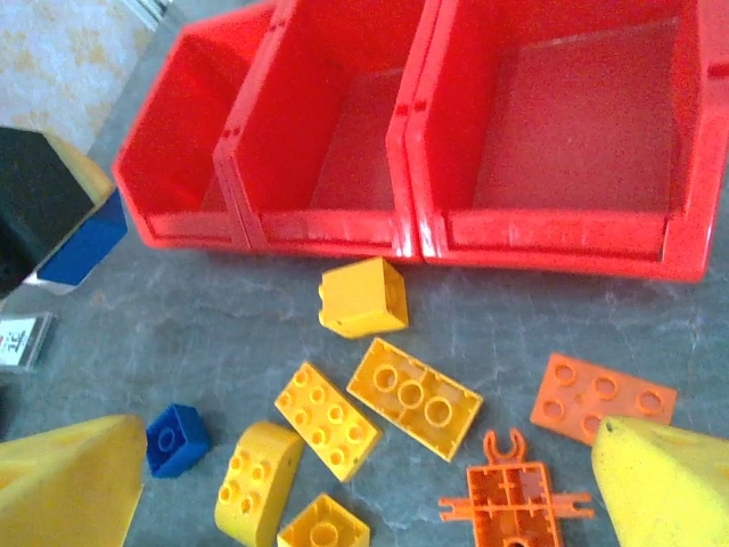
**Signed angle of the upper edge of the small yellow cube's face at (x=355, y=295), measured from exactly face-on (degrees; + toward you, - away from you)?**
-22

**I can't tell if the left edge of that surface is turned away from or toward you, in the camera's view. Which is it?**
Away from me

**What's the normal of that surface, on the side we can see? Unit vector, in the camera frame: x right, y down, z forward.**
(-0.46, -0.36, -0.81)

